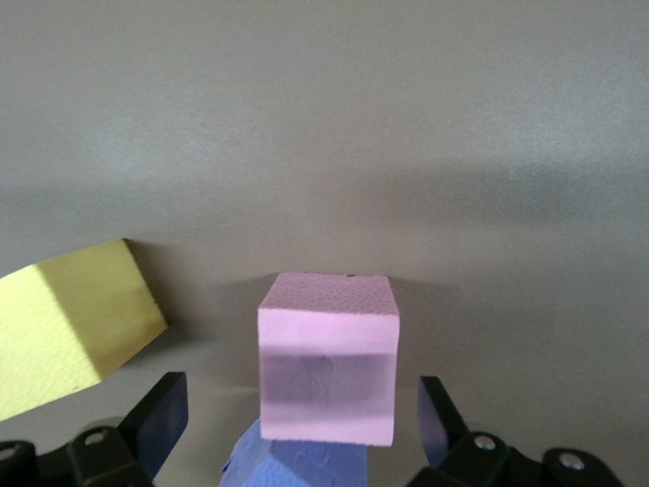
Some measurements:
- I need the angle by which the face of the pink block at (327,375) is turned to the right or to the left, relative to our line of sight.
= 4 degrees left
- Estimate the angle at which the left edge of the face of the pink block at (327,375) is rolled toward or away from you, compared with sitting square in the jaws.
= 3 degrees away
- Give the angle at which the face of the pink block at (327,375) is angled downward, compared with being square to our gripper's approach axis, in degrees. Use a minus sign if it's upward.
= 5
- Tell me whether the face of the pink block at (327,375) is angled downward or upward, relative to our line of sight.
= down
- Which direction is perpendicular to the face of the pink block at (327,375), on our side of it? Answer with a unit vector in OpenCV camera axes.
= x=-0.07, y=0.17, z=-0.98
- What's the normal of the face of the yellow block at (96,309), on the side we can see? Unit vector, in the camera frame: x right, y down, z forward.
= x=0.91, y=-0.37, z=-0.16
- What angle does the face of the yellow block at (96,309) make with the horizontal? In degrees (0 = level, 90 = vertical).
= 88 degrees
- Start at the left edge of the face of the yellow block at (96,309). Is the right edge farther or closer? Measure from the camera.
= farther
